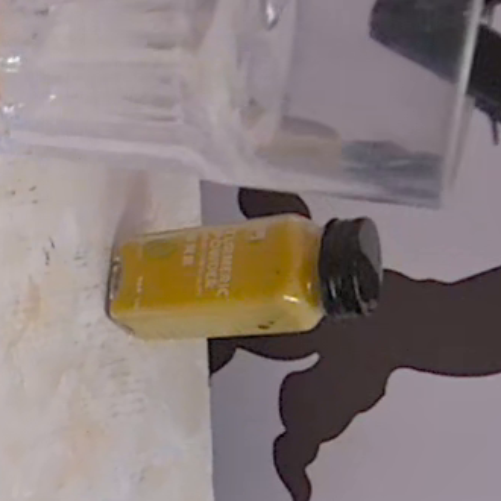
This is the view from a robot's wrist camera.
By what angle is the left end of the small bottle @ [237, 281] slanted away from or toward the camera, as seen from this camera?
18° away
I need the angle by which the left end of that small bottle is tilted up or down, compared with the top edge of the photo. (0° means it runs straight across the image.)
6° down
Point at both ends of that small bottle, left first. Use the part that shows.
[108, 294] and [381, 266]
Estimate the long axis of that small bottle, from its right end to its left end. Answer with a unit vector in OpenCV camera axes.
(-0.95, 0.08, 0.29)
